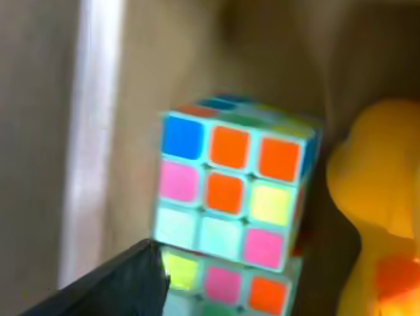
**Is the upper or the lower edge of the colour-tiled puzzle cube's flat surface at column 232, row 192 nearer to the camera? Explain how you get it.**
Normal (right, down, forward): (-0.39, 0.26, -0.88)
Result: the upper edge

